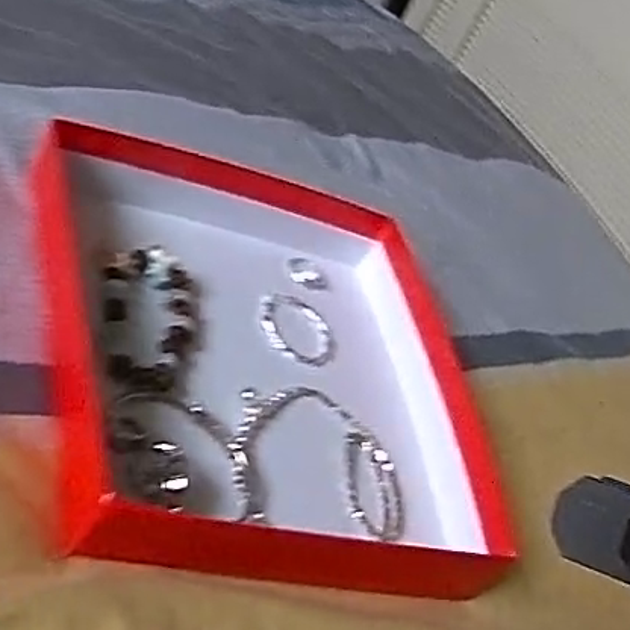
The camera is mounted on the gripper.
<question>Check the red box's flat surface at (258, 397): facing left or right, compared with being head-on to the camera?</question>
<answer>right</answer>
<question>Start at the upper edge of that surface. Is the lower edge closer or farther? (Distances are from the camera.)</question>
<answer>closer</answer>
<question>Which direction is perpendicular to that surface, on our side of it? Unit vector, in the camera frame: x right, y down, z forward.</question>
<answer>[0.55, -0.64, -0.53]</answer>
